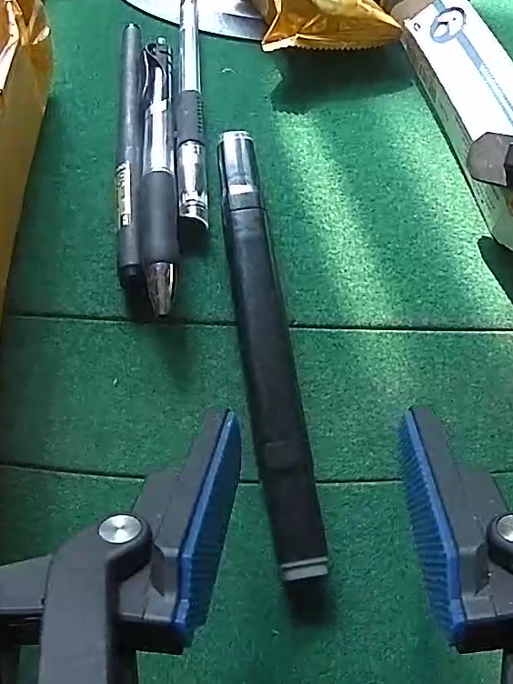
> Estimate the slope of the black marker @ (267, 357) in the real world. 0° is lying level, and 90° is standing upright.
2°
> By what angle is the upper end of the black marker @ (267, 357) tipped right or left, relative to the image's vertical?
left by 10°
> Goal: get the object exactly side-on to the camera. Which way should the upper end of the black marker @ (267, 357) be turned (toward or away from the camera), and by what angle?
turn it toward the camera by 24°
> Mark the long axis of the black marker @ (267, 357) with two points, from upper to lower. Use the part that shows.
(232, 131) and (308, 581)
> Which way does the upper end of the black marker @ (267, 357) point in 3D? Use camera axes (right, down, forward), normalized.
(-0.14, -0.92, 0.37)
